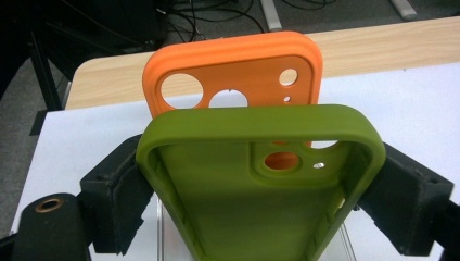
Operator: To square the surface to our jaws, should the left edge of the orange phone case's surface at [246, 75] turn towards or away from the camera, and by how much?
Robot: turn it 3 degrees away from the camera
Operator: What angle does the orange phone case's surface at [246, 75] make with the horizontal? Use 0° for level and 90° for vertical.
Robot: 66 degrees
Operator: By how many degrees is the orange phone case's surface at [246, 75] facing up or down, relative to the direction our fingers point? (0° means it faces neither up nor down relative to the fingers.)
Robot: 20 degrees down
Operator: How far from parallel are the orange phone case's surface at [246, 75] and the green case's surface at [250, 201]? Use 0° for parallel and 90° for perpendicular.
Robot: 5 degrees
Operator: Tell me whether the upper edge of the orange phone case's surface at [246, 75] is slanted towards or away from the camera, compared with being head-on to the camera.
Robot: towards
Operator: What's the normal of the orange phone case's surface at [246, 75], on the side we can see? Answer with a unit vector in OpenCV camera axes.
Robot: x=0.05, y=0.61, z=-0.79
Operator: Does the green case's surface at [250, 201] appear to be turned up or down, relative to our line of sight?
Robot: down
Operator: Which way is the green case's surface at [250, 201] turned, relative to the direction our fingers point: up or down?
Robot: down
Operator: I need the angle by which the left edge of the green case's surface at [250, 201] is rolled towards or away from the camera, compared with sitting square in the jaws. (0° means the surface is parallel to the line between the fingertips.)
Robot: 1 degree away
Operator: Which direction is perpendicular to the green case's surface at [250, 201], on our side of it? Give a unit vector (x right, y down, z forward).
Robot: x=-0.02, y=0.64, z=-0.77
